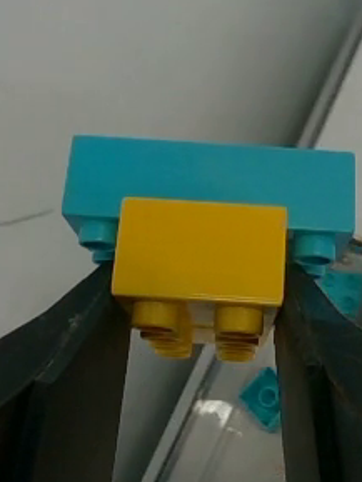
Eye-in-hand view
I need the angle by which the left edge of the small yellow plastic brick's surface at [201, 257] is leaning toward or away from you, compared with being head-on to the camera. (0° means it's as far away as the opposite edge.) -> Away by 4 degrees
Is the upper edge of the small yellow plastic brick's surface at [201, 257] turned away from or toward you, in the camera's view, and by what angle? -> Away by 13 degrees
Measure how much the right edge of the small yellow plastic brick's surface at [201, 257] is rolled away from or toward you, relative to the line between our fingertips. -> Toward by 1 degree
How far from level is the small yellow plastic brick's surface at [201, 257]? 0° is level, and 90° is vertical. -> 22 degrees
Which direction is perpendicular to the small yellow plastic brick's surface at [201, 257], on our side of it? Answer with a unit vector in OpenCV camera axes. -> [-0.10, -0.25, -0.96]
